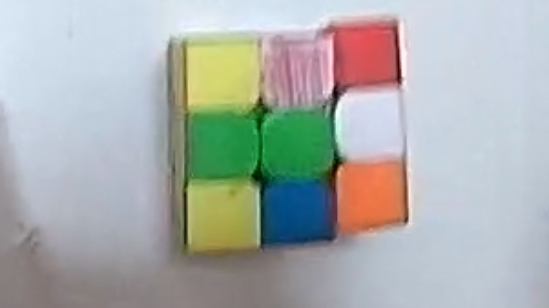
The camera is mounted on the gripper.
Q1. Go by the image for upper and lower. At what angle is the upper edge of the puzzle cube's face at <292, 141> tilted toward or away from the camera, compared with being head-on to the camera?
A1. Toward by 4°.

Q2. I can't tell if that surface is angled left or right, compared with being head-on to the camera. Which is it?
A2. Right.

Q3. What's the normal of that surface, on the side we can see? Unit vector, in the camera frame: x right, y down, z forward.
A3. [0.14, 0.09, -0.99]

